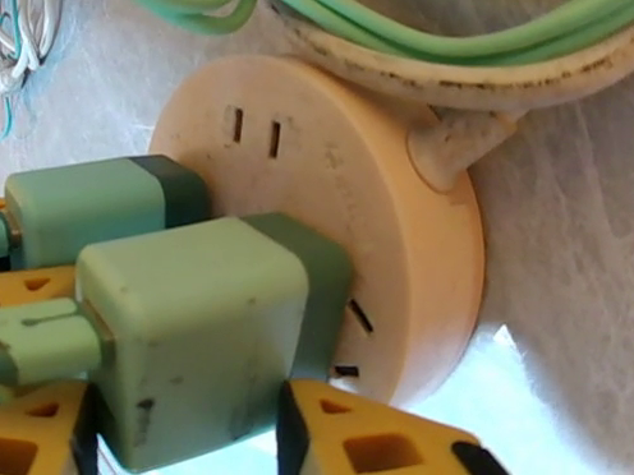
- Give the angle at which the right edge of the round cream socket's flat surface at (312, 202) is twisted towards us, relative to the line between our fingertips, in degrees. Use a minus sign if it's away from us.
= 57
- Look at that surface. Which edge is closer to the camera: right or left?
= Right.
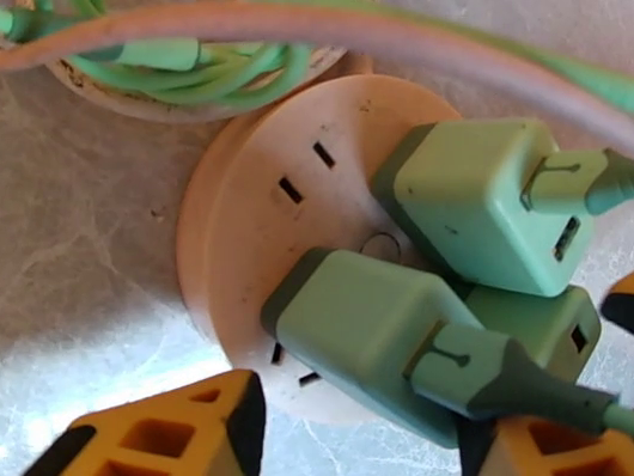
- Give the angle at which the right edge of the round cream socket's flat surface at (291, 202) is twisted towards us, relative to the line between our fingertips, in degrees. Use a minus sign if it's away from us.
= -28
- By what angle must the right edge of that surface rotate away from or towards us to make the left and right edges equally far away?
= Turn it towards us by 22°.
